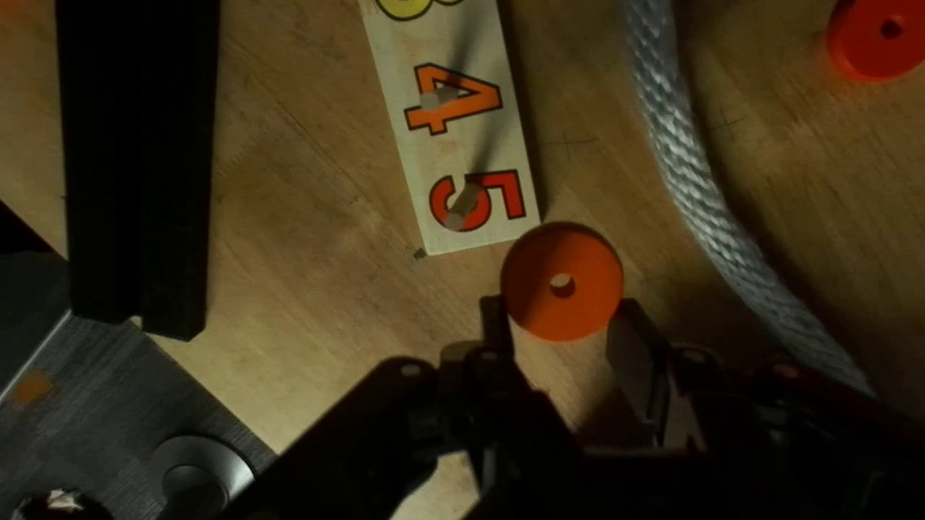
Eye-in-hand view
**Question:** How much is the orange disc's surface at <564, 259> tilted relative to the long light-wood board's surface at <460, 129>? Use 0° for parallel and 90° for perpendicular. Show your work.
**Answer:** Normal (right, down, forward): (-0.06, 0.23, -0.97)
Other normal: (-0.11, 0.34, -0.93)
Result: 7°

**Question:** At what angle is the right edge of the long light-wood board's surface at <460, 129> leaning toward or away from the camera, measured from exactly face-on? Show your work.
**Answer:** Normal (right, down, forward): (-0.11, 0.34, -0.93)
Result: 6° toward the camera

